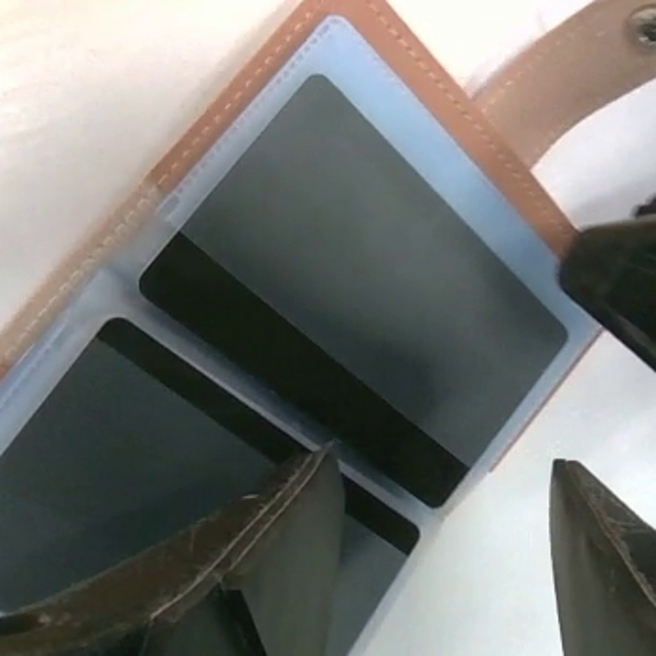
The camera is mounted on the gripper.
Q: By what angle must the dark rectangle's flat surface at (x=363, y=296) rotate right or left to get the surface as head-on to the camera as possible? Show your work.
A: Normal (right, down, forward): x=0.40, y=0.10, z=-0.91
Result: Turn it left by 26 deg.
